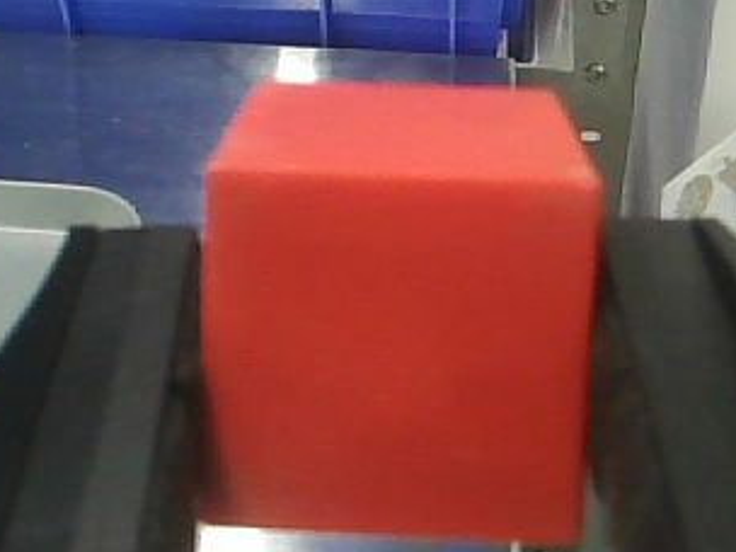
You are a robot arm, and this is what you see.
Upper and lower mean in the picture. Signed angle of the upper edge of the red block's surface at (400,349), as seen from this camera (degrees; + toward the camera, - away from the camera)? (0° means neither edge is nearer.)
37

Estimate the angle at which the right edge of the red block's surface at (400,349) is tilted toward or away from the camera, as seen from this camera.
away by 4°

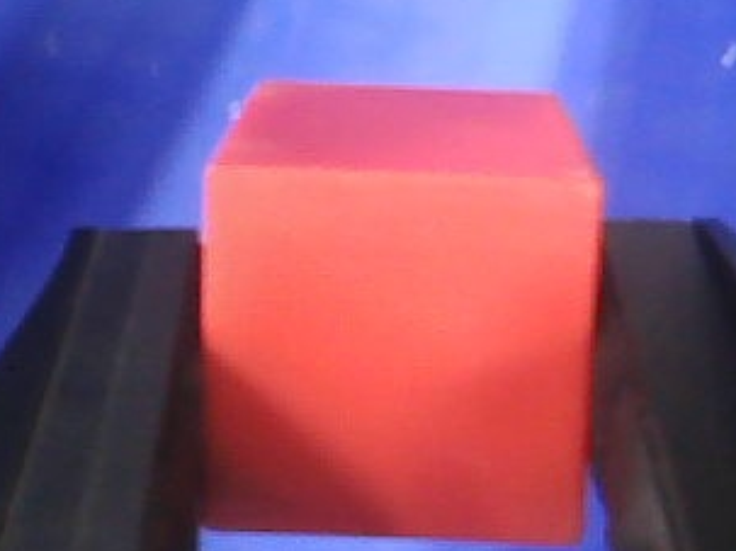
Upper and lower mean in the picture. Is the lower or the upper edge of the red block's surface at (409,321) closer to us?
upper

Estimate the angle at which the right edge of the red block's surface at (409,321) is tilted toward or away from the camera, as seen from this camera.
away by 2°

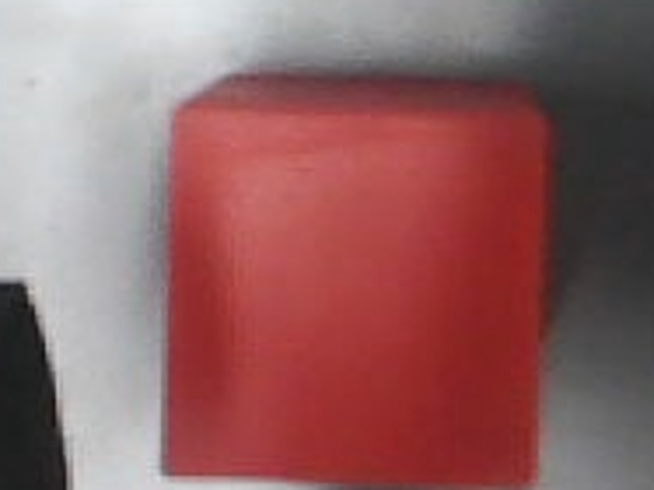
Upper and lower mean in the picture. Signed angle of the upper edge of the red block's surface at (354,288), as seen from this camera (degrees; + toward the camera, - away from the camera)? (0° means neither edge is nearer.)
10

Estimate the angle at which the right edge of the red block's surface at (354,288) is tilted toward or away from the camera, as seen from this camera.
toward by 5°

